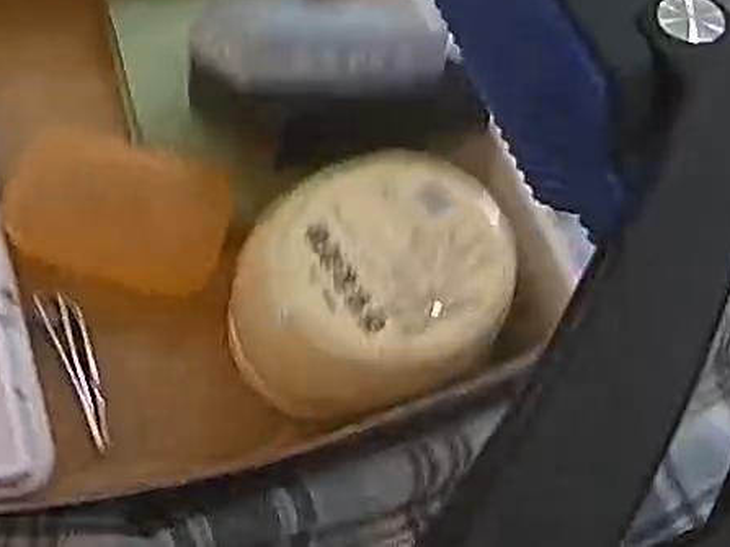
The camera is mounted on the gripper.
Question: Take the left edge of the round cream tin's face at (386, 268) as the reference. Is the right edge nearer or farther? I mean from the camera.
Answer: farther

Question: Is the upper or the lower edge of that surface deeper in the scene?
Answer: the upper edge

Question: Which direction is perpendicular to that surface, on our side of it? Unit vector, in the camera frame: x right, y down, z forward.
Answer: x=0.26, y=-0.43, z=-0.86

